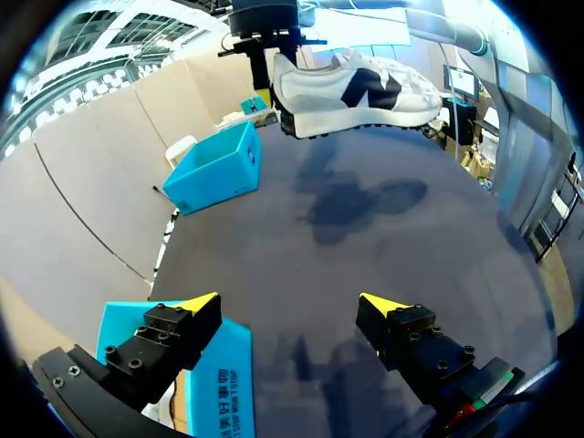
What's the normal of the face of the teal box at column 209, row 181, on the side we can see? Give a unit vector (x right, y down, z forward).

[0.11, 0.71, -0.70]

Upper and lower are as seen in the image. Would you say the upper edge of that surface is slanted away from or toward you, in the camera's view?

Toward me.

